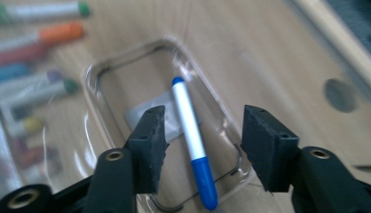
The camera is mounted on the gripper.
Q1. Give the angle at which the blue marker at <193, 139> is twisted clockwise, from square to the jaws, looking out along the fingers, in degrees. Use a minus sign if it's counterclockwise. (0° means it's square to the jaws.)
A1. -18

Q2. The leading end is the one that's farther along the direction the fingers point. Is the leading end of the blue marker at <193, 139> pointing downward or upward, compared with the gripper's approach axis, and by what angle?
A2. Up by 56 degrees.

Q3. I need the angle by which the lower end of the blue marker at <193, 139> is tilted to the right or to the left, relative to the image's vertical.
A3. Right by 15 degrees.

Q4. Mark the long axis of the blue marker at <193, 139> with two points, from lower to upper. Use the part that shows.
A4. <212, 210> and <176, 77>

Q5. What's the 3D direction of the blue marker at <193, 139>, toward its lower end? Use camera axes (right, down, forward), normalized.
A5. [0.25, 0.93, -0.27]

